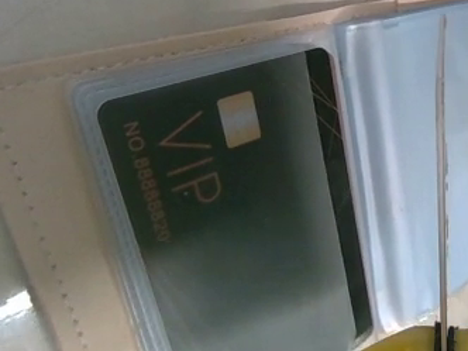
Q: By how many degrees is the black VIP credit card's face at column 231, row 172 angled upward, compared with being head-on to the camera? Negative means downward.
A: -11
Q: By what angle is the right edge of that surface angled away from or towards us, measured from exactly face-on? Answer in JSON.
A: {"direction": "away", "degrees": 26}
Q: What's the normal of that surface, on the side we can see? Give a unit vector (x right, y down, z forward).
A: x=0.43, y=0.17, z=-0.88
